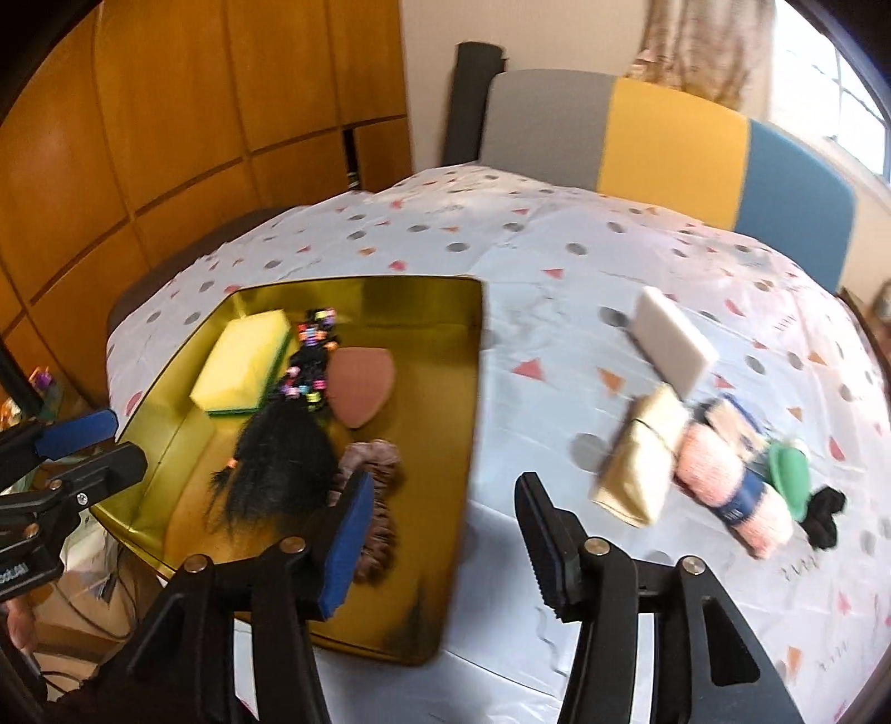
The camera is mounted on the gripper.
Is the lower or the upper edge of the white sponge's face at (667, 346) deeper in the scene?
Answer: lower
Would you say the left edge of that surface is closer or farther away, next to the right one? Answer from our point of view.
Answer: farther away
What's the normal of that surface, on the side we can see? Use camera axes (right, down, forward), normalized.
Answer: [-0.97, 0.23, -0.12]
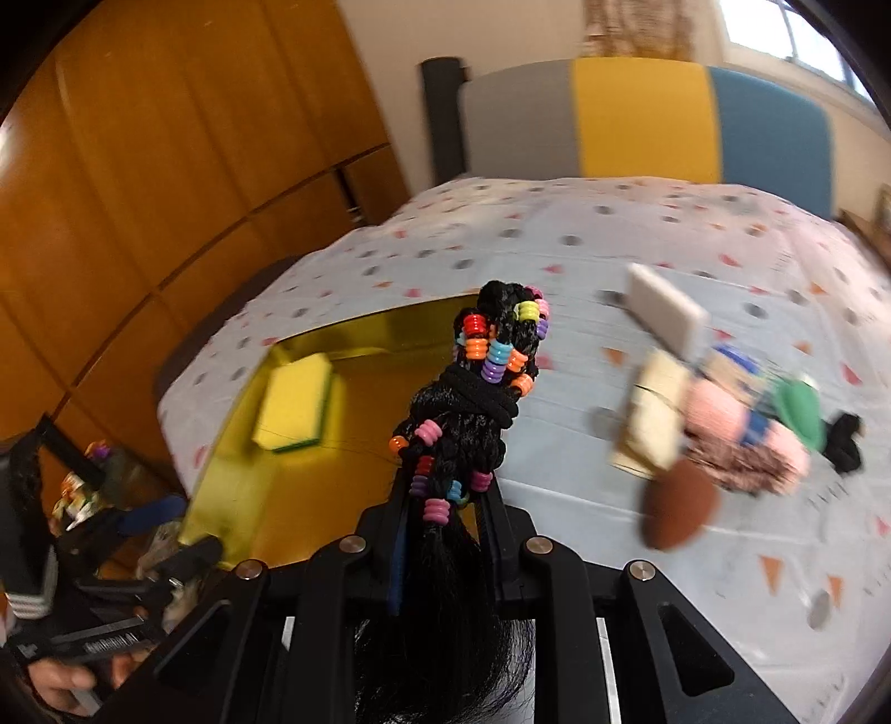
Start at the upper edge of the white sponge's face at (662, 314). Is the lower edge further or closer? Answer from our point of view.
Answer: further
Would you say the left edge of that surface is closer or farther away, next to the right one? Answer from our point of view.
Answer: farther away
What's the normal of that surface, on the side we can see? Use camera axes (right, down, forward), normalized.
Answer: [-0.91, 0.41, -0.03]
